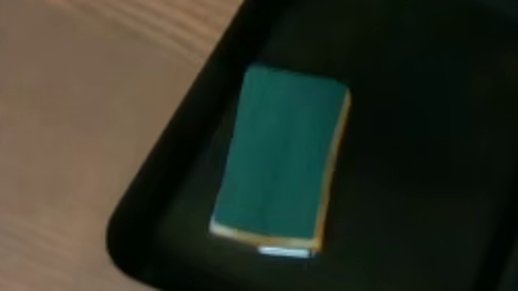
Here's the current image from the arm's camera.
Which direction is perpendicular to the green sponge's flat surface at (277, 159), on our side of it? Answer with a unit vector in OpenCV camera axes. (-0.13, -0.29, -0.95)
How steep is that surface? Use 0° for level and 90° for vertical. 3 degrees
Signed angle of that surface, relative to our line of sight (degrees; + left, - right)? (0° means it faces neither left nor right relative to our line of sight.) 6
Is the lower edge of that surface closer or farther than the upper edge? closer
